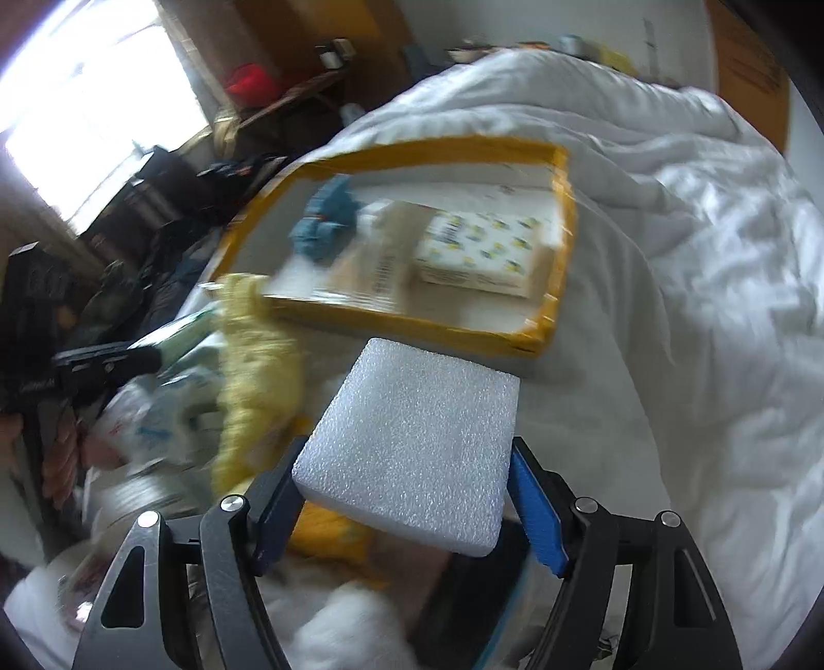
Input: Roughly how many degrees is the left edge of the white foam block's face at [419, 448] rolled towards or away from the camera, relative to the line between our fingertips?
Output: Towards by 5°
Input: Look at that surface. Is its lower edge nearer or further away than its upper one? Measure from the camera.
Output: Nearer
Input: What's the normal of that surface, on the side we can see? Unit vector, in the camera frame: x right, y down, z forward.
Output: (0.09, -0.74, -0.67)
